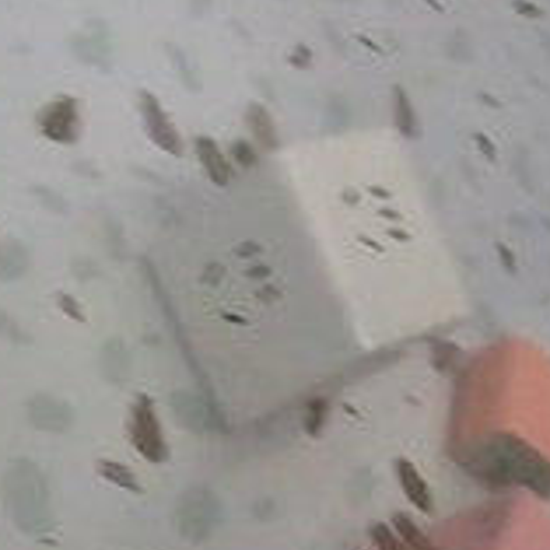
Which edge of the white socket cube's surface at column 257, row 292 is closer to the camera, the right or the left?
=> right
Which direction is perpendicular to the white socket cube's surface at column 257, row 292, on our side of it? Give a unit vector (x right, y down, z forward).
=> (-0.64, 0.18, -0.75)
